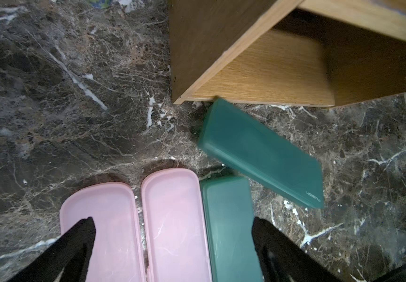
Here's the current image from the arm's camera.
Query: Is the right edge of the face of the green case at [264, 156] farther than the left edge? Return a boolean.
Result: True
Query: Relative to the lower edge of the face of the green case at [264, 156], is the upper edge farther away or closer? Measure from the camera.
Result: Farther away
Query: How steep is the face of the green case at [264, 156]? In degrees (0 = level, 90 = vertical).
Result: 9 deg
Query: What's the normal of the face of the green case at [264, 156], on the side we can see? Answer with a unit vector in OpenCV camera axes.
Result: x=0.50, y=-0.22, z=-0.84
